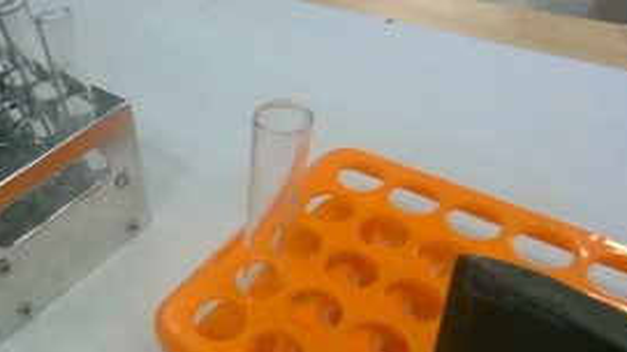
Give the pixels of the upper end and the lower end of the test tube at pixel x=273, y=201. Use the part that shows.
x=289, y=100 and x=258, y=296
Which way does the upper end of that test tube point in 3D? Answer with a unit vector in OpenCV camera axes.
x=0.15, y=-0.72, z=-0.68
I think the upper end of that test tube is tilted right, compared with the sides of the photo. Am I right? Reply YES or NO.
YES
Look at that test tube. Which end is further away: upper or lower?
Lower
